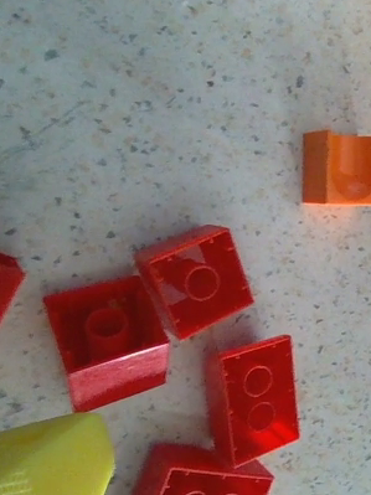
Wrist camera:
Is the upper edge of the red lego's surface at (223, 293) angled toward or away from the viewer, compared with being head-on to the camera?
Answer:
toward the viewer
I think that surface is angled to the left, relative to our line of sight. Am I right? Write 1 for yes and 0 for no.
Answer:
0
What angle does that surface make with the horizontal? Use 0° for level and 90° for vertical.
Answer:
4 degrees
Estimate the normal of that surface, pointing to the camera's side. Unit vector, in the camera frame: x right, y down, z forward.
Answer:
[0.28, 0.07, -0.96]
